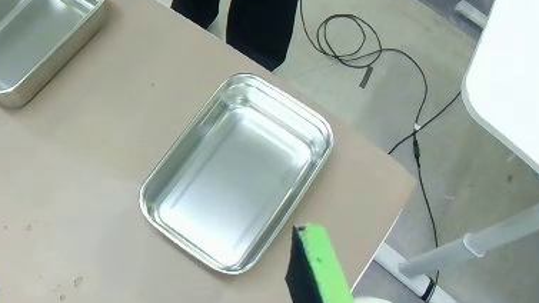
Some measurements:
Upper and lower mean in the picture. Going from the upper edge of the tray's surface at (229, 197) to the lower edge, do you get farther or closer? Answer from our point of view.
Closer
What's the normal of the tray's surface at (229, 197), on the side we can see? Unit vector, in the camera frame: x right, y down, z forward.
x=0.17, y=-0.33, z=-0.93
